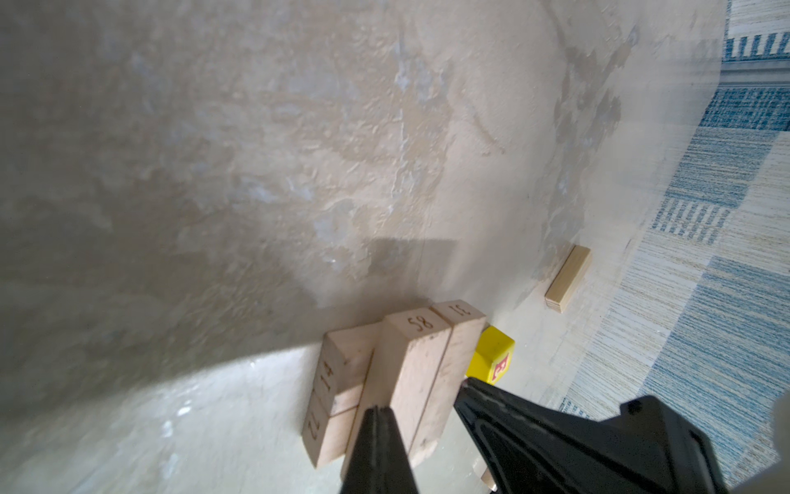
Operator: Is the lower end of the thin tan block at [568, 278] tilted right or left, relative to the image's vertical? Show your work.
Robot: Ends: lower [551, 308]; upper [586, 247]
Result: left
